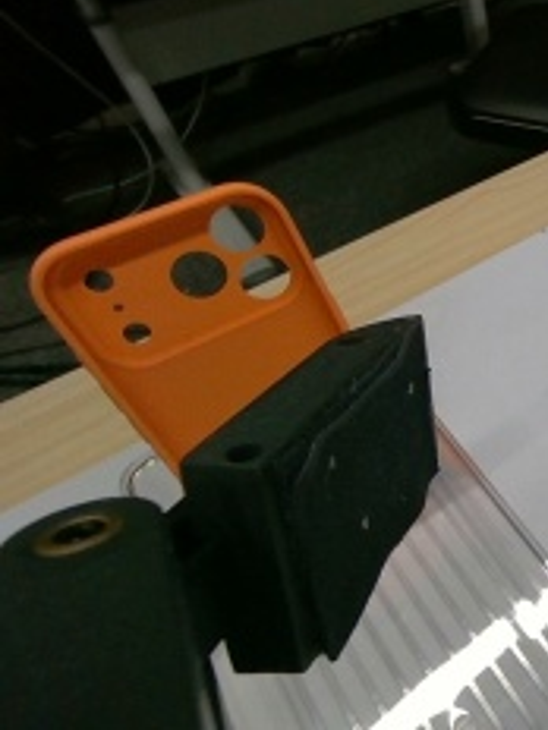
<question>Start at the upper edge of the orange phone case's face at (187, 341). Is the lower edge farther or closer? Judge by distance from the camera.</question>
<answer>farther</answer>
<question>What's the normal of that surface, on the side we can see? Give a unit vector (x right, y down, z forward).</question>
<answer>x=0.14, y=0.24, z=-0.96</answer>
